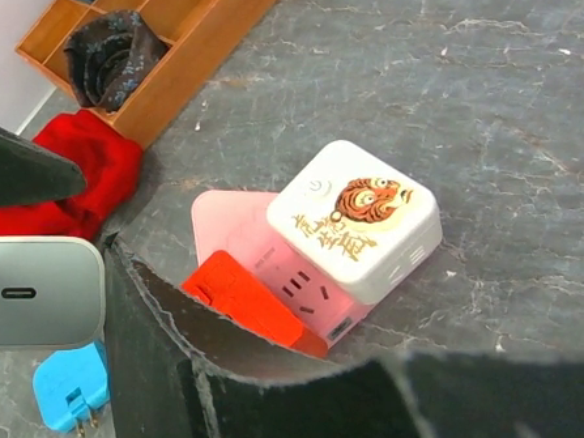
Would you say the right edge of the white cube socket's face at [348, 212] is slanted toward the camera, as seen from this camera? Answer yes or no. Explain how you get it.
Normal (right, down, forward): [-0.23, -0.32, -0.92]
Result: yes
